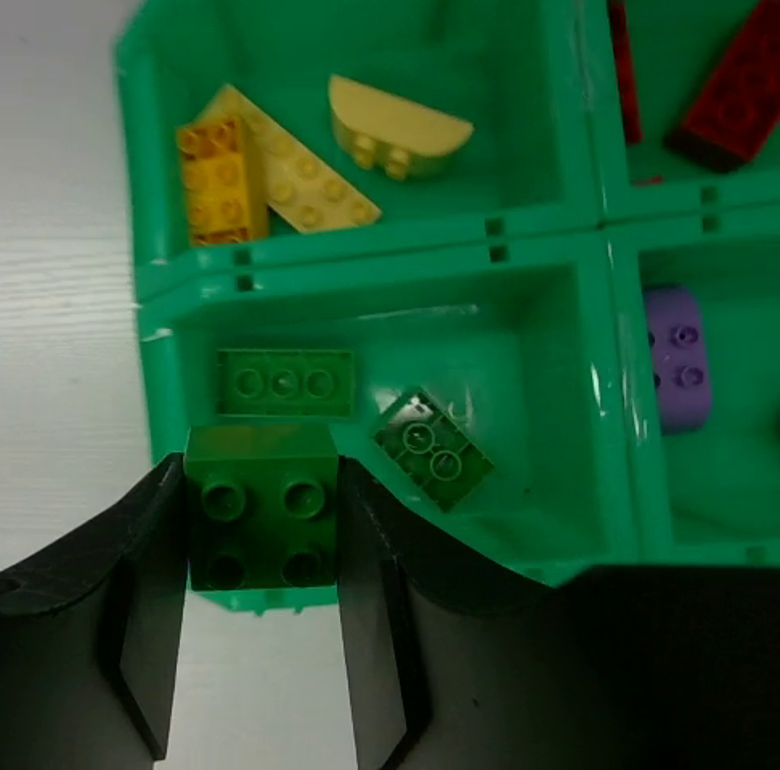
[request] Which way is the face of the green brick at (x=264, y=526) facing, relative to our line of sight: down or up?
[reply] Down
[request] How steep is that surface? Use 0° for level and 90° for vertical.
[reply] 16 degrees
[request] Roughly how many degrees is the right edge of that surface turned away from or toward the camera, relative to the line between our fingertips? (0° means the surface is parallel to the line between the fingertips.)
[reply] 2 degrees away from the camera
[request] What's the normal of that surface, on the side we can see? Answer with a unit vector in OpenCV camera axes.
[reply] x=0.21, y=0.22, z=-0.95
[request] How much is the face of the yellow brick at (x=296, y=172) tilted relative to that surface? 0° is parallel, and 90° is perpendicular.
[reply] 16 degrees
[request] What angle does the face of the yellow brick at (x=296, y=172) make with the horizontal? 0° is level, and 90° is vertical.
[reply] 1 degree
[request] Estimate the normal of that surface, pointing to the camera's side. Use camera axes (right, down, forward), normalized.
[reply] x=0.09, y=-0.02, z=-1.00
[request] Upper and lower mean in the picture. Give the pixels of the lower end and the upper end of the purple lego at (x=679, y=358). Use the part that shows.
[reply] (x=689, y=432) and (x=668, y=286)
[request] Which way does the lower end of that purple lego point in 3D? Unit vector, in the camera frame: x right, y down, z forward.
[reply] x=0.13, y=0.99, z=0.02
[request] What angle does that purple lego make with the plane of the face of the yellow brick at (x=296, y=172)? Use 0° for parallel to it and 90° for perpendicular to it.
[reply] 2 degrees
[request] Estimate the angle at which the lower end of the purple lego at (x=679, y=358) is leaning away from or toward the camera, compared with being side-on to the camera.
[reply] 2 degrees away from the camera
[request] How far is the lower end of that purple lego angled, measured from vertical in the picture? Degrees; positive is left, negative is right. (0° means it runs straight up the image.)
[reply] -8
